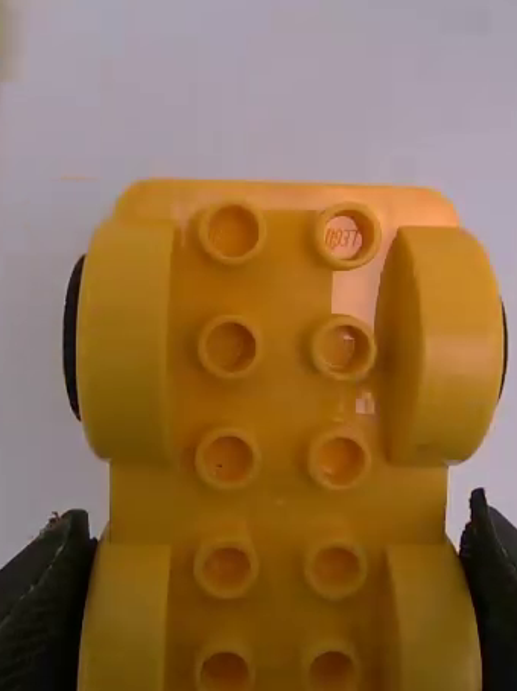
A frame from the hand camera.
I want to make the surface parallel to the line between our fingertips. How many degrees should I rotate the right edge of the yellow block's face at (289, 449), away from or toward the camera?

Turn it toward the camera by 3 degrees.

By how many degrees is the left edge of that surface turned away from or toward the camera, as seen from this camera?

Toward the camera by 6 degrees.

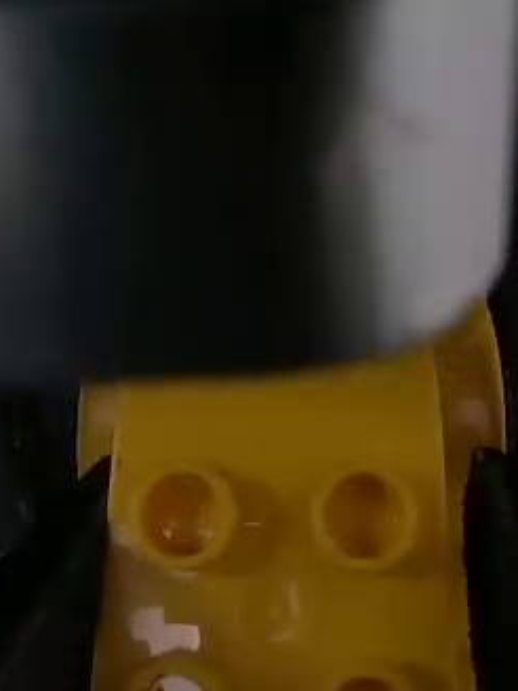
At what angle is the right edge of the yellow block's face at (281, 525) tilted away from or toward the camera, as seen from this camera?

Toward the camera by 4 degrees.

